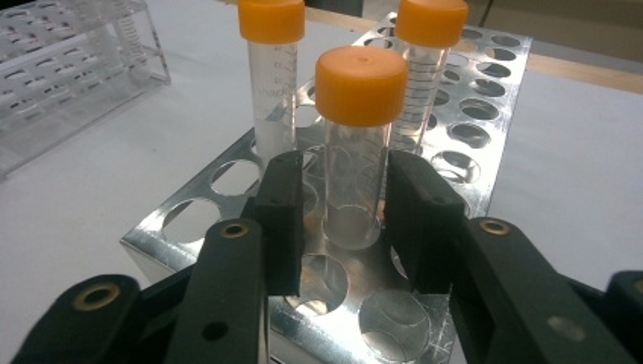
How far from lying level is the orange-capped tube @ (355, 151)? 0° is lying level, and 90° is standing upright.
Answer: 87 degrees.
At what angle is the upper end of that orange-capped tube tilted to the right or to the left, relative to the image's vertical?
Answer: 3 degrees right.
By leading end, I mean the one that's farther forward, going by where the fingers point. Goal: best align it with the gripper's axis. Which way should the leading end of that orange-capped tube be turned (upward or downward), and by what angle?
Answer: Turn it 64 degrees up.
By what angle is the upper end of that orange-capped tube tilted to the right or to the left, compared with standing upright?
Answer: 3 degrees left.
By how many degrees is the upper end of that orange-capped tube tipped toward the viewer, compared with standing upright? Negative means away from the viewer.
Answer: -2
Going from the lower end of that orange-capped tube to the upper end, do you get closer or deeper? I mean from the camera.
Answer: Closer.
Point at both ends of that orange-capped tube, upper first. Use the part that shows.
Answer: (361, 47) and (349, 249)
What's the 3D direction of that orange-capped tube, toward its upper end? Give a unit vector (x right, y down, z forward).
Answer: x=-0.02, y=-0.72, z=-0.69
